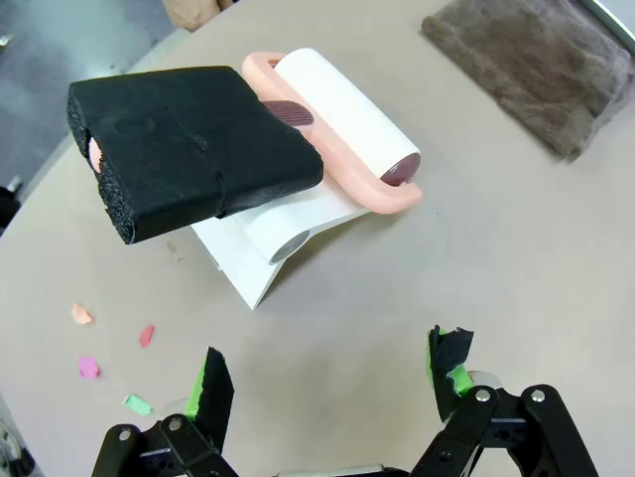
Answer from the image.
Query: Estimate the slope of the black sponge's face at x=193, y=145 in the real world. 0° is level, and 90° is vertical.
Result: 45 degrees.
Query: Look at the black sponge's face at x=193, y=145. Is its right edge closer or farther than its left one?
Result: Farther.
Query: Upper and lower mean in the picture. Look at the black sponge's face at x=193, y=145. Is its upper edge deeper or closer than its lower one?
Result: Deeper.
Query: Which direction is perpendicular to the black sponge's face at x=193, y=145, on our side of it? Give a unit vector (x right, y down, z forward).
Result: (0.47, -0.54, -0.70)
